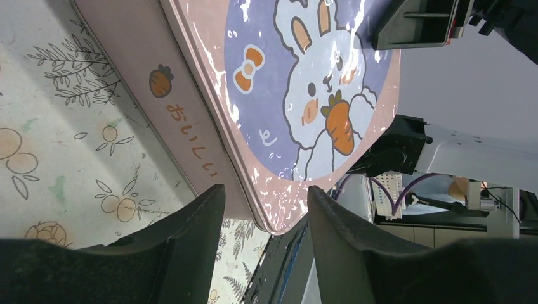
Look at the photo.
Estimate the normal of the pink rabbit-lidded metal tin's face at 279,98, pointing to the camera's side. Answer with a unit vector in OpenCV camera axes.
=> [0.68, 0.19, -0.70]
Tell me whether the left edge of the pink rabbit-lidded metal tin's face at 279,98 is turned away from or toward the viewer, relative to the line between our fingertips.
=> toward
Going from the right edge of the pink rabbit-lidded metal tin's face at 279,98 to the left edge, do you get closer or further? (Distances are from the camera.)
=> closer
